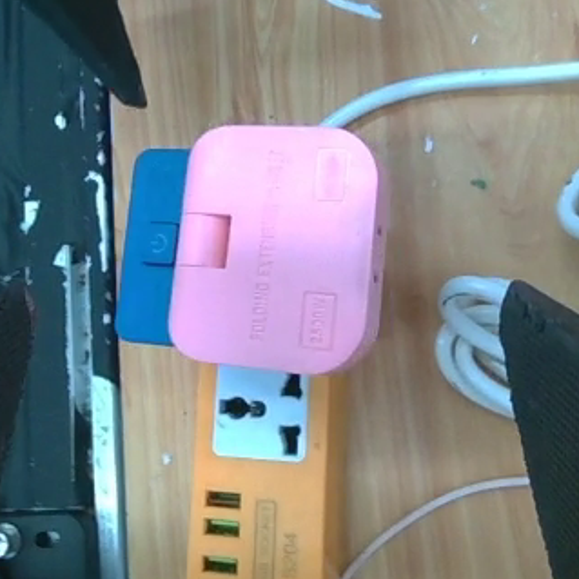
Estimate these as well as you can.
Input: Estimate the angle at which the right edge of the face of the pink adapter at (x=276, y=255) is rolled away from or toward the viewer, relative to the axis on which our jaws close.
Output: Toward the viewer by 17°.
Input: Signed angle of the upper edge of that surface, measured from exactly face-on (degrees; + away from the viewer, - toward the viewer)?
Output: 7
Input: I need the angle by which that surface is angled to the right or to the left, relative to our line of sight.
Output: To the left by 19°.
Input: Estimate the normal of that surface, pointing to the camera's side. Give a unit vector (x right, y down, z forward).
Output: x=-0.31, y=-0.07, z=-0.95
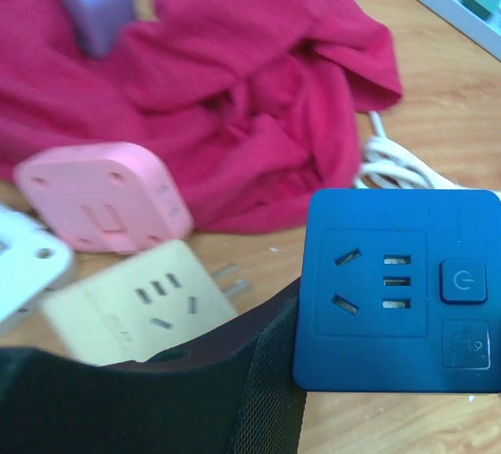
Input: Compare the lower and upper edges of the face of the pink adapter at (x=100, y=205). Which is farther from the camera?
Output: The lower edge.
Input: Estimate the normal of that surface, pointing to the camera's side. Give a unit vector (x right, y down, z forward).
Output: x=-0.35, y=0.58, z=-0.73
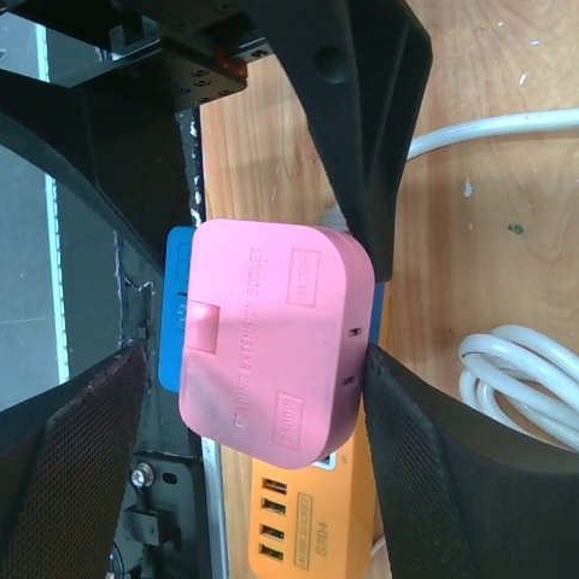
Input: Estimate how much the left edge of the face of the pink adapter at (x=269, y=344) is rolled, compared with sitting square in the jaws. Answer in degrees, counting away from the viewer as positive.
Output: 33
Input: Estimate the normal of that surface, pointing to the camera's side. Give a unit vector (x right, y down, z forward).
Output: x=-0.52, y=0.02, z=-0.86
